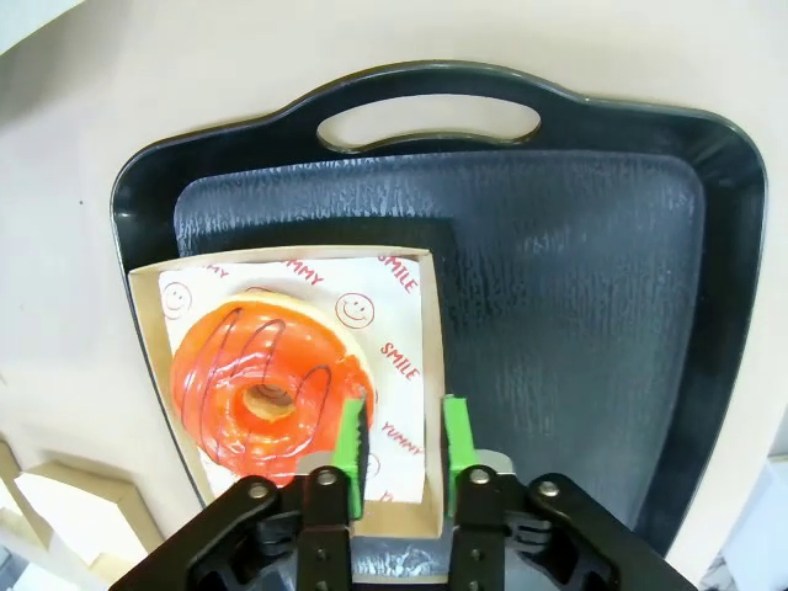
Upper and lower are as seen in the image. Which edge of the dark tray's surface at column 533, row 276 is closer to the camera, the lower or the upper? upper
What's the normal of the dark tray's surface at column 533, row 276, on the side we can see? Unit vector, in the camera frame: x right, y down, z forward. (-0.11, 0.34, -0.93)
